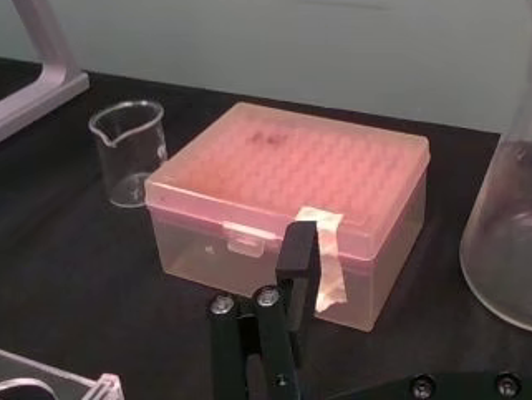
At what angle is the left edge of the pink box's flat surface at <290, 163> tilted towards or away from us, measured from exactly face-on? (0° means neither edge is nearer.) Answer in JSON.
{"direction": "away", "degrees": 7}
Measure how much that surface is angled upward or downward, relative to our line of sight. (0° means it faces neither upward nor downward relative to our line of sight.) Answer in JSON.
{"direction": "up", "degrees": 53}
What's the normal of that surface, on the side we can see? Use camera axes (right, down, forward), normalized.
x=-0.09, y=-0.77, z=-0.63
